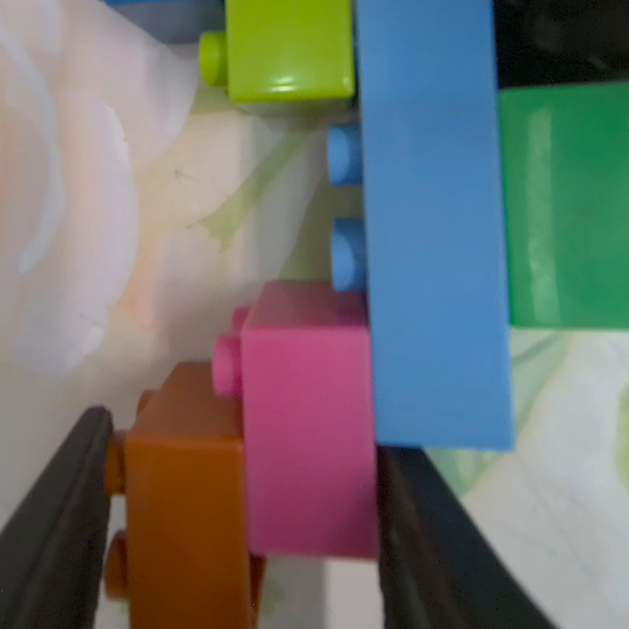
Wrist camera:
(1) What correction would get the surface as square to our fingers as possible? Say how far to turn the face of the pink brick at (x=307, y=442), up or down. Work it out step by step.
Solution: Normal (right, down, forward): (-0.07, 0.27, -0.96)
Fingers: (-0.10, -0.69, 0.71)
Result: Turn it 28 degrees down
